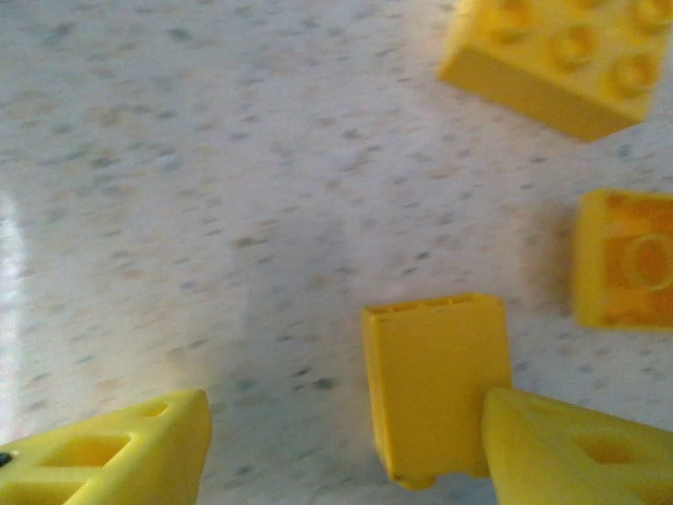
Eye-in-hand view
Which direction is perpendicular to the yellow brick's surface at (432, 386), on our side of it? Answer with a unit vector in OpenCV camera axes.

(0.08, -0.05, -1.00)

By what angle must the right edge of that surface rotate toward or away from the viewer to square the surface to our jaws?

Turn it 5° toward the viewer.

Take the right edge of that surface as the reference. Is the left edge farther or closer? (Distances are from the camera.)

Closer.

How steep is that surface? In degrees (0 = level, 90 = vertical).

3°.

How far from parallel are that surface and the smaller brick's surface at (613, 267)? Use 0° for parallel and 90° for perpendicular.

4°.

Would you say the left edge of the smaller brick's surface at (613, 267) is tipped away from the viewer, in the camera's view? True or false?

False.

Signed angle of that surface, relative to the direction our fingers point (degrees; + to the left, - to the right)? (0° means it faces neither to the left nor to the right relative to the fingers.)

-7

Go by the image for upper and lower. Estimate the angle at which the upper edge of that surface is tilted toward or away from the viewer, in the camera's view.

3° toward.

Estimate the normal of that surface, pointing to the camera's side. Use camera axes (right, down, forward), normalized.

(0.10, 0.01, -0.99)

